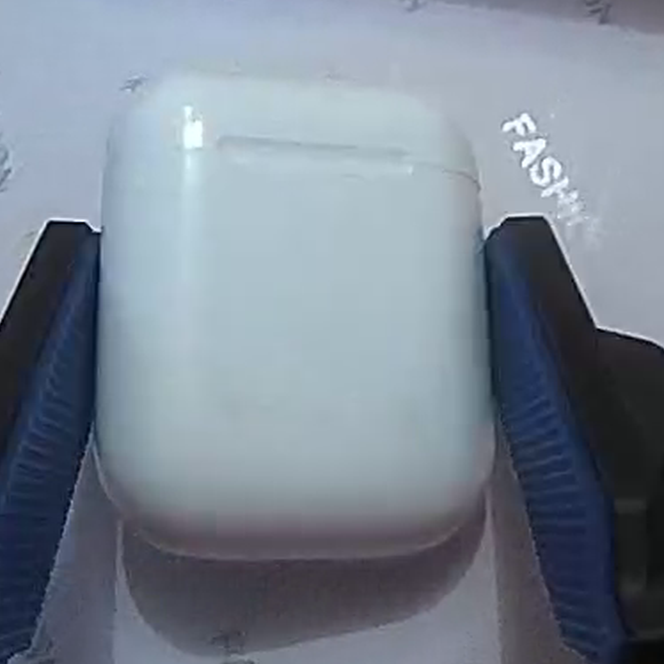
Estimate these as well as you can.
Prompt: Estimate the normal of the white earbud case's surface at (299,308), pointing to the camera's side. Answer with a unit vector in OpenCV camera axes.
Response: [0.15, -0.13, -0.98]

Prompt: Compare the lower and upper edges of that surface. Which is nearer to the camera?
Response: the lower edge

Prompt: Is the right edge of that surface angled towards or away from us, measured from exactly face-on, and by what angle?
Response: 7° away from us

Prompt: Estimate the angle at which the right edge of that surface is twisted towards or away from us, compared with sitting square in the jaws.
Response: 7° away from us

